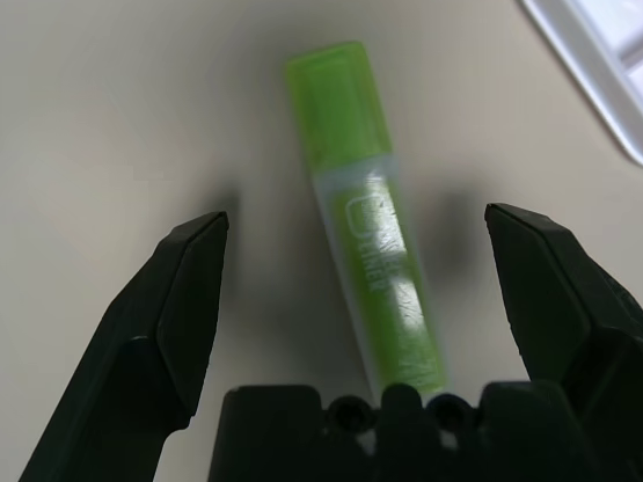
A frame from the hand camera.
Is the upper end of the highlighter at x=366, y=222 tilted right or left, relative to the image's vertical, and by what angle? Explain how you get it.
Ends: upper x=321, y=49; lower x=412, y=401
Result: Left by 15 deg
